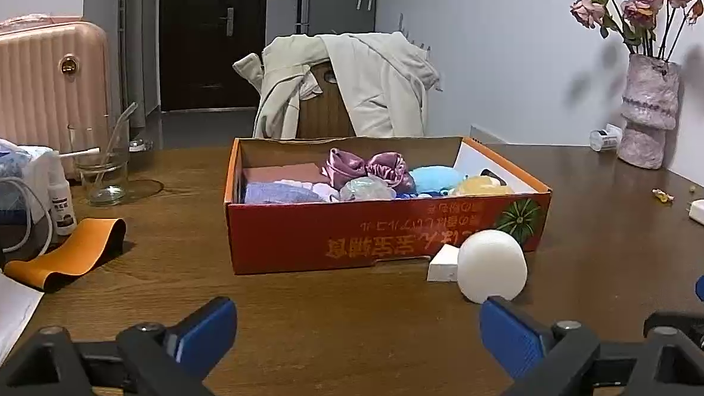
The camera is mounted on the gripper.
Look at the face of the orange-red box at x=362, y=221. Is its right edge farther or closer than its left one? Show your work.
Normal (right, down, forward): (0.20, 0.41, -0.89)
Result: Farther.
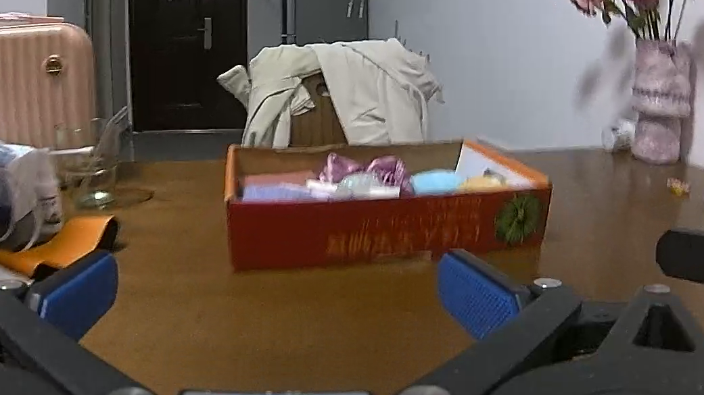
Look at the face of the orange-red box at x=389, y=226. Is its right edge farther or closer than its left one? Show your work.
Normal (right, down, forward): (0.22, 0.34, -0.92)
Result: Farther.
